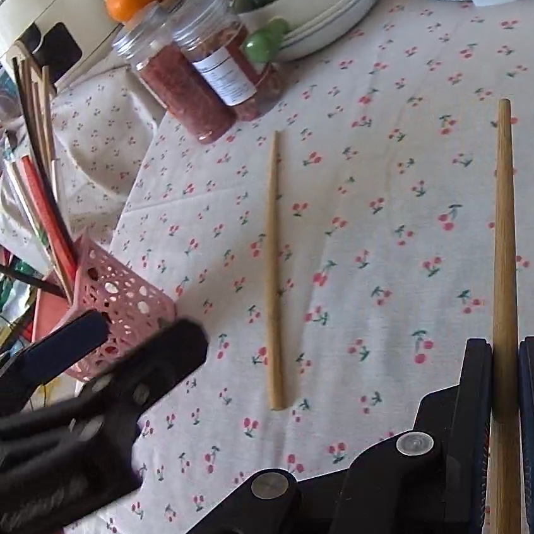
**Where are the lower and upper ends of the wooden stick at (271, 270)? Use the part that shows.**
(280, 409) and (276, 131)

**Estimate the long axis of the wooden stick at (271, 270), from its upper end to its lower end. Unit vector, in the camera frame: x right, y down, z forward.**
x=-0.01, y=0.80, z=-0.59

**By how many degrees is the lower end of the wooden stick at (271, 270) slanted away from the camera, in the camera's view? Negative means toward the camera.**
-40

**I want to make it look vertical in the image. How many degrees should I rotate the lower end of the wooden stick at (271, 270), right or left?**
turn it 1 deg left

